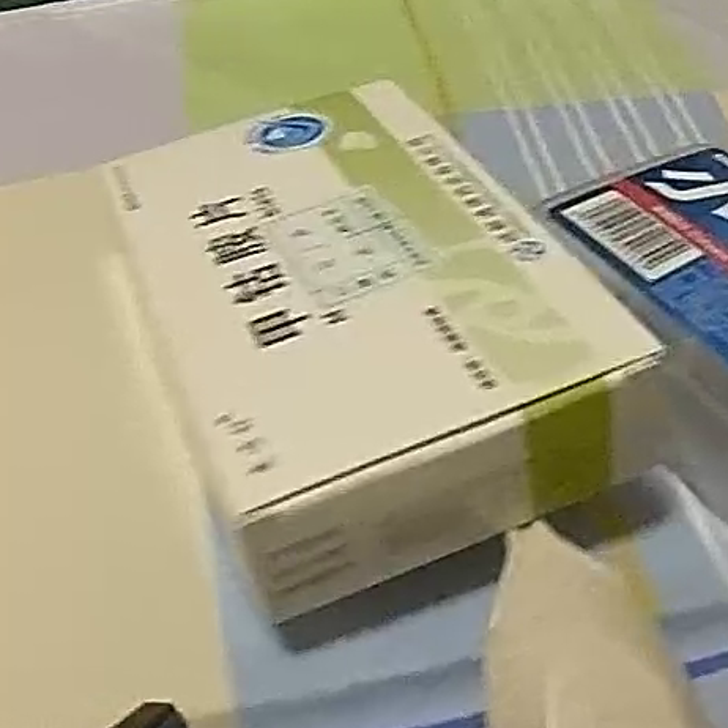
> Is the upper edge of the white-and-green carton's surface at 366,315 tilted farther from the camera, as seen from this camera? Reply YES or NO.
YES
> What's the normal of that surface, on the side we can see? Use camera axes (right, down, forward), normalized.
(-0.25, -0.66, -0.71)
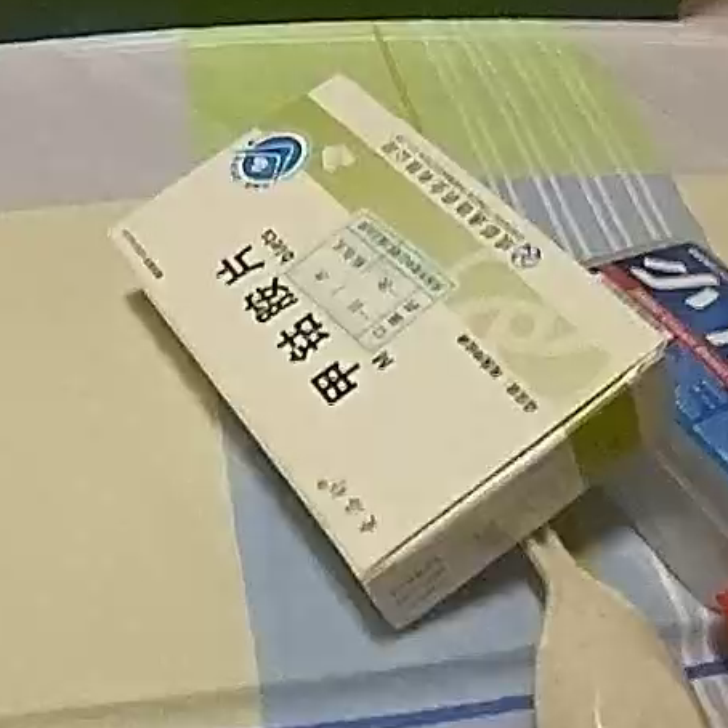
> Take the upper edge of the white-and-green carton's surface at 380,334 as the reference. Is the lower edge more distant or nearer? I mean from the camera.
nearer
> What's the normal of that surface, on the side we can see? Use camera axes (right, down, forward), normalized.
(-0.30, -0.56, -0.77)
